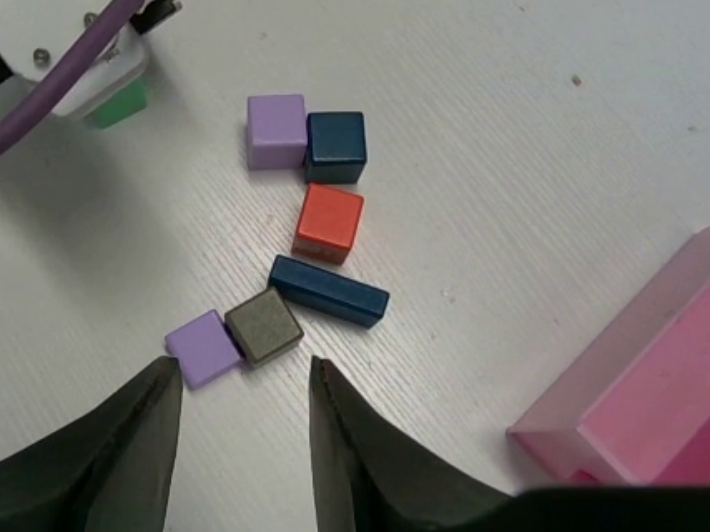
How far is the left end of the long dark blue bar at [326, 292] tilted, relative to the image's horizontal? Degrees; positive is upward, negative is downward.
20
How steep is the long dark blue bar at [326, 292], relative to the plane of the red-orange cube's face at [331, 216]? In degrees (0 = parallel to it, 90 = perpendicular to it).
2°
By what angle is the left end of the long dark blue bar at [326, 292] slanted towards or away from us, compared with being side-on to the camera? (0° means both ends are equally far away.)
towards by 3°
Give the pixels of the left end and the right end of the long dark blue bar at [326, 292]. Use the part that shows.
[270, 271] and [384, 314]
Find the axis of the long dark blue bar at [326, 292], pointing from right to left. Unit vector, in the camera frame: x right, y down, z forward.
(-0.93, -0.35, -0.07)
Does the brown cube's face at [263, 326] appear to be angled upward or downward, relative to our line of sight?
up
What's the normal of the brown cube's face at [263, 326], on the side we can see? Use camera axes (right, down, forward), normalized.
(0.15, -0.27, -0.95)
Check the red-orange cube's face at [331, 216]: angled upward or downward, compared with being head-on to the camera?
up
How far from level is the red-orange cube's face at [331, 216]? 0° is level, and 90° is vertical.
2°
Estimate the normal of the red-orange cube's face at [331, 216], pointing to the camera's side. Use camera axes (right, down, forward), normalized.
(0.14, -0.25, -0.96)
